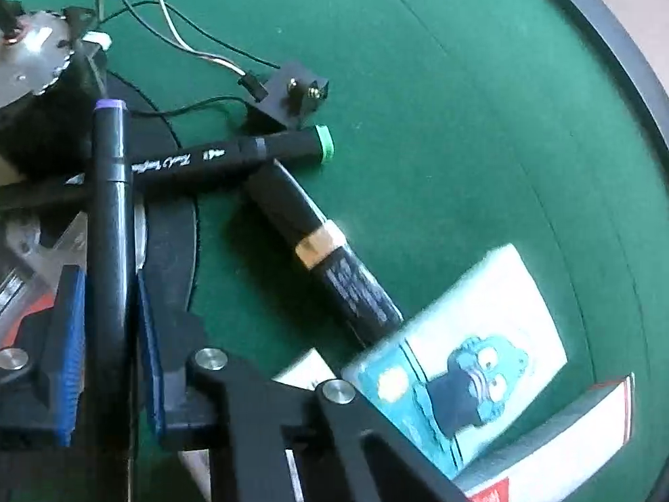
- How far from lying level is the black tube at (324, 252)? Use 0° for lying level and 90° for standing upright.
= 2 deg
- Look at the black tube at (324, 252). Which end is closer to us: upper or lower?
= the lower end
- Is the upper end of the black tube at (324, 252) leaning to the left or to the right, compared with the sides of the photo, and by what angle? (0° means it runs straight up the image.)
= 37 deg to the left
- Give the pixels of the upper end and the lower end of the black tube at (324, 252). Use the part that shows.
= (258, 169) and (386, 337)
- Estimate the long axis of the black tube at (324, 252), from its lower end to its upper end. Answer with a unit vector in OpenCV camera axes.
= [-0.63, -0.76, 0.17]
